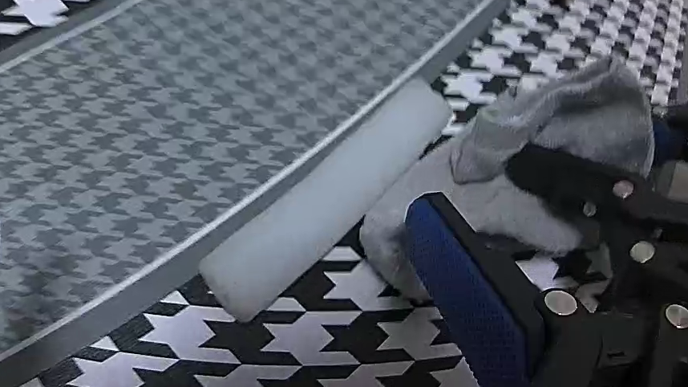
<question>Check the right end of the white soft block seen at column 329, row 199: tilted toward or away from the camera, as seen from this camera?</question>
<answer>Away.</answer>
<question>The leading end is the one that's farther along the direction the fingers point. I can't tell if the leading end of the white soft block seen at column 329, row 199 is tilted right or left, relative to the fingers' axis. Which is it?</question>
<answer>Right.</answer>
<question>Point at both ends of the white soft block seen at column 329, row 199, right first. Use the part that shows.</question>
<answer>column 434, row 91 and column 216, row 298</answer>
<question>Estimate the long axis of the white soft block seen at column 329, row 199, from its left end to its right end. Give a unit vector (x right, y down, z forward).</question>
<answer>(0.63, -0.61, 0.49)</answer>
